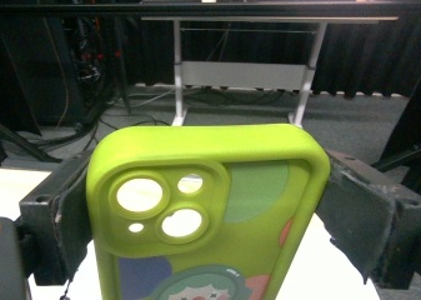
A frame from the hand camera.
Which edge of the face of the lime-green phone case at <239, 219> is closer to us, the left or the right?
left
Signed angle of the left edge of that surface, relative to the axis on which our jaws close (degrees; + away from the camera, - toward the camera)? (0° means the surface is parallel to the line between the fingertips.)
-8
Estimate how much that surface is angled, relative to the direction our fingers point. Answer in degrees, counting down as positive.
9
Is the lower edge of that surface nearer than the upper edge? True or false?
false
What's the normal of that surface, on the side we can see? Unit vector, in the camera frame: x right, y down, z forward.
x=0.24, y=0.45, z=-0.86
